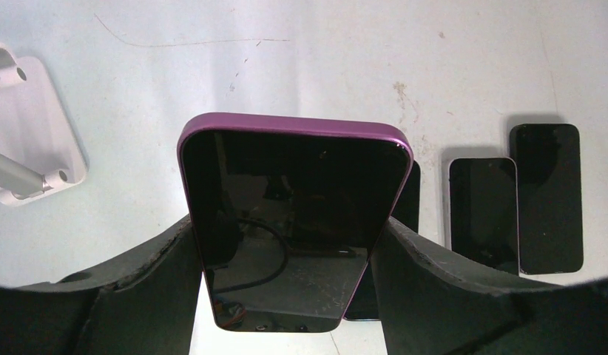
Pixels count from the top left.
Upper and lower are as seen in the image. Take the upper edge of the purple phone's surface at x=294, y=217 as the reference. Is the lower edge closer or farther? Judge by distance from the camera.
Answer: farther
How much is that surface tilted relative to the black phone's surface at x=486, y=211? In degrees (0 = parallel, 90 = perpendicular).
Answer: 42°
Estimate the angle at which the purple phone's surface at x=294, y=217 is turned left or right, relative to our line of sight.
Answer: right by 2°
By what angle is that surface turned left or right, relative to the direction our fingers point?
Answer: right by 1°
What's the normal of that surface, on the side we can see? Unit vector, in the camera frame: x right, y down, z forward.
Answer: [0.04, 0.64, -0.77]
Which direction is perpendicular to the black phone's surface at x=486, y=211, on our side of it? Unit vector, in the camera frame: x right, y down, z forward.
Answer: [0.15, -0.03, -0.99]
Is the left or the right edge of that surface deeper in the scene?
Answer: right
